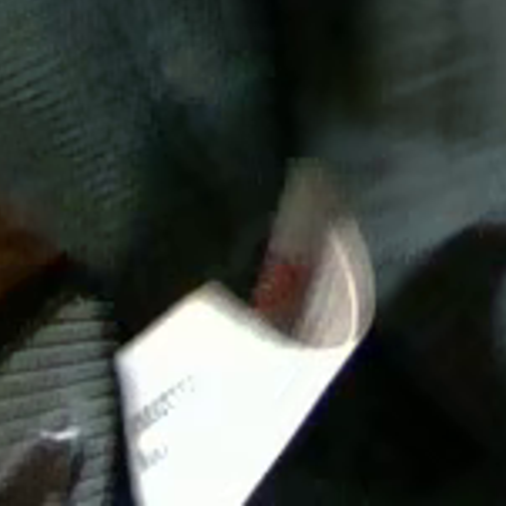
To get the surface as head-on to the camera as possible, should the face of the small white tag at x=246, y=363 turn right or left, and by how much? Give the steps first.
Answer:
Normal (right, down, forward): x=0.24, y=0.51, z=-0.82
Result: turn it 17° left
